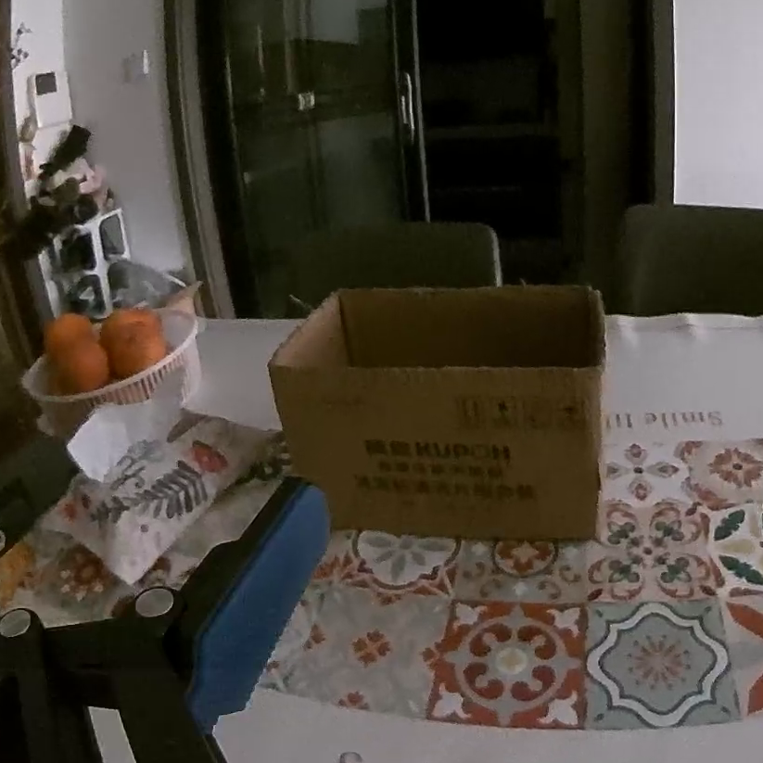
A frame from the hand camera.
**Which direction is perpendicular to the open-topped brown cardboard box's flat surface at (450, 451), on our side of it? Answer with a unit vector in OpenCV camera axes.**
(-0.30, 0.50, -0.81)

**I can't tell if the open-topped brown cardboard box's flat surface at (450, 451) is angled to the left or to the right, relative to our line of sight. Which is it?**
To the left

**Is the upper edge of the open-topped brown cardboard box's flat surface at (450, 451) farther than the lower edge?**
No

